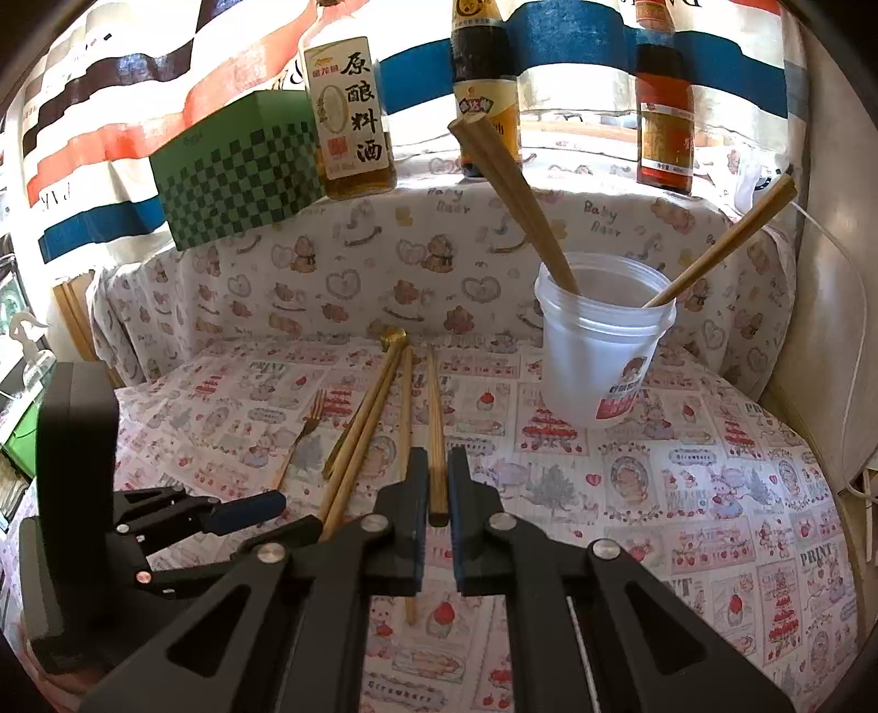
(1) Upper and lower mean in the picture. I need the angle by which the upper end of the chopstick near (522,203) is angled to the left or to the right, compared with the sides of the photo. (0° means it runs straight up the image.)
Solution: 32° left.
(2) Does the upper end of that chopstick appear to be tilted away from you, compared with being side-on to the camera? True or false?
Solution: False.
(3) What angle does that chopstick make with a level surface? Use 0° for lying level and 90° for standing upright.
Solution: 54°.
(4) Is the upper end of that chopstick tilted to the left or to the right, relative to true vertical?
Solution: Left.
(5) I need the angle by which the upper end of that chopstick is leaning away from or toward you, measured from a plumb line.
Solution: 28° toward.
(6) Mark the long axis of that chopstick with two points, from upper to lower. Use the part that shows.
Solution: (461,116) and (574,296)
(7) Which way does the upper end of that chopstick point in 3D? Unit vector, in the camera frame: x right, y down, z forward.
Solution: x=-0.58, y=-0.44, z=-0.68
